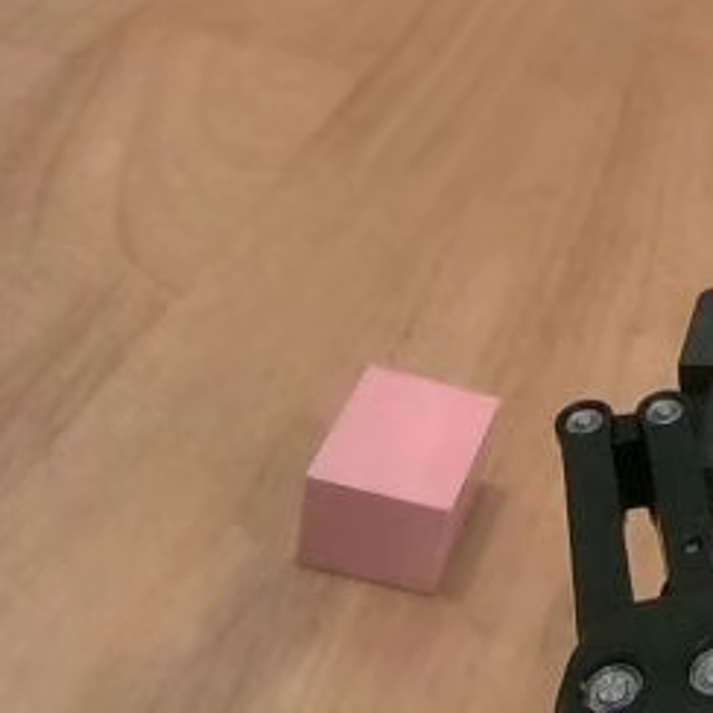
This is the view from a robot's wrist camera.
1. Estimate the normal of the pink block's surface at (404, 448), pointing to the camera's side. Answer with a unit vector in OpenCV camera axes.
(0.05, -0.65, -0.75)
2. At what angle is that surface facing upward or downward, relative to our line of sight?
37° up
